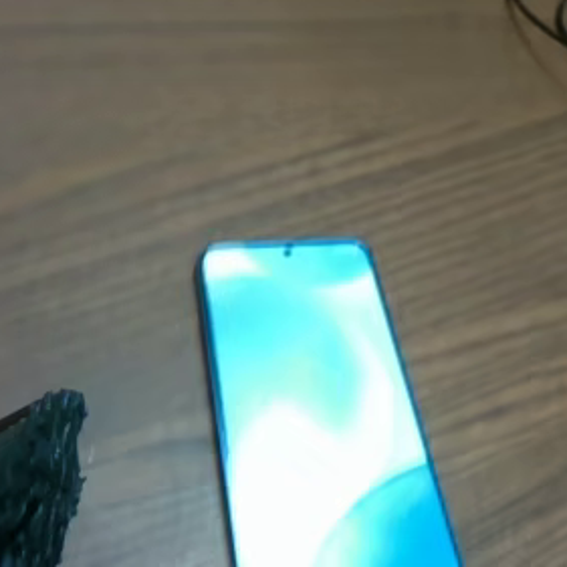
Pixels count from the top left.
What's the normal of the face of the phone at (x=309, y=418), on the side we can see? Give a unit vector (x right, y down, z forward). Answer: (0.19, -0.50, -0.84)
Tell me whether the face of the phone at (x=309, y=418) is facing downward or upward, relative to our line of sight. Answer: Up.
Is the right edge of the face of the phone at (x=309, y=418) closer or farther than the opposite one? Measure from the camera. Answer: Farther.
